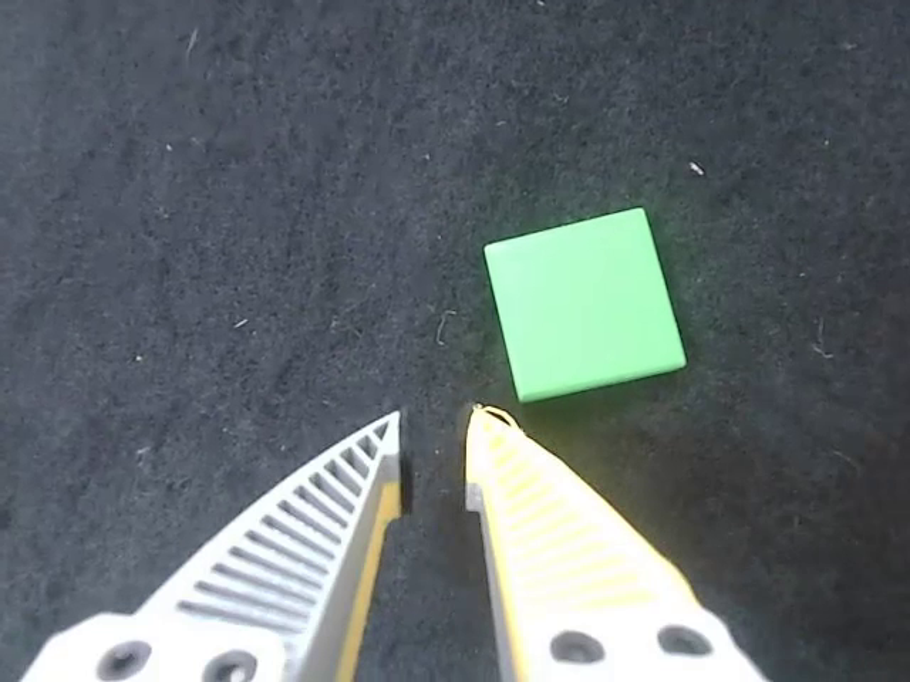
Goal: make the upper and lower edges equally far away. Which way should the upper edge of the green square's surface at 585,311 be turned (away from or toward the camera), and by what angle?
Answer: turn it toward the camera by 12°
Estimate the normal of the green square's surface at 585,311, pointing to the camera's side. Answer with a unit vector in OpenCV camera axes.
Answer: (-0.13, -0.16, -0.98)
